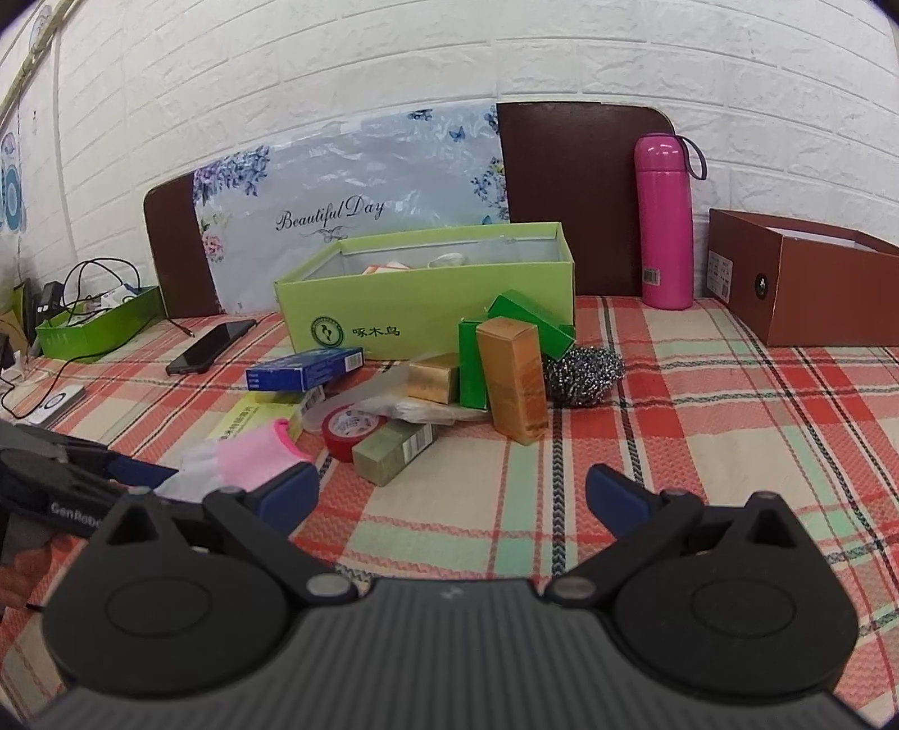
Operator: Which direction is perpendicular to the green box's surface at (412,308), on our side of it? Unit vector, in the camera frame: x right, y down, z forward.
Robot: x=-0.18, y=0.54, z=-0.83
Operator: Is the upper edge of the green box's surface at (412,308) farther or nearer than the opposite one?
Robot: nearer
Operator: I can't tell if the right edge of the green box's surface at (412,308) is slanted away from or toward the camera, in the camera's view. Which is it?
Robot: toward
